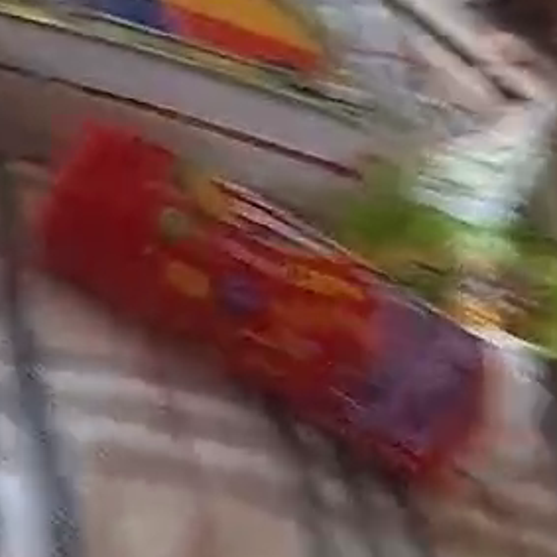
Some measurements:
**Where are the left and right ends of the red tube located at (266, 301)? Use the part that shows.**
(50, 178) and (472, 436)

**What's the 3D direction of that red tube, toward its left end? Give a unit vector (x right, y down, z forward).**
[-0.87, -0.48, -0.05]

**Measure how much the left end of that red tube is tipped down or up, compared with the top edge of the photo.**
31 deg up.

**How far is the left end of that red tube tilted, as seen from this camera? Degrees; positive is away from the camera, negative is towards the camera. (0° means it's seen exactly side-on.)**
-3

